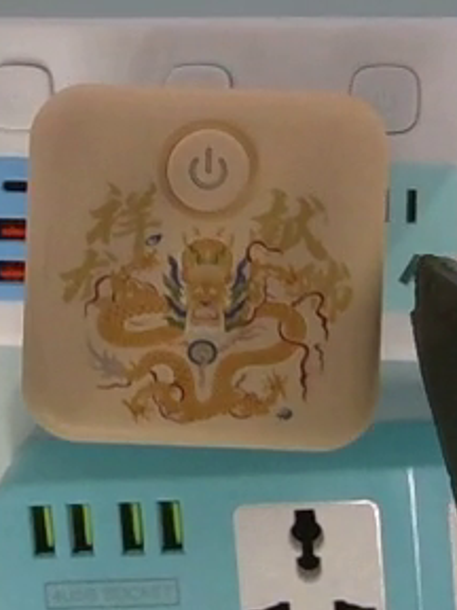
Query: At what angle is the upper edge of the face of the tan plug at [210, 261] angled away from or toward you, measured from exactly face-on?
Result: Toward by 6°.
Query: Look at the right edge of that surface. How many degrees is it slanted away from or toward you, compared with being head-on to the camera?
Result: Toward by 3°.
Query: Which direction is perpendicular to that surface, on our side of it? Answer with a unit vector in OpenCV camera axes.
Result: x=-0.04, y=0.14, z=-0.99
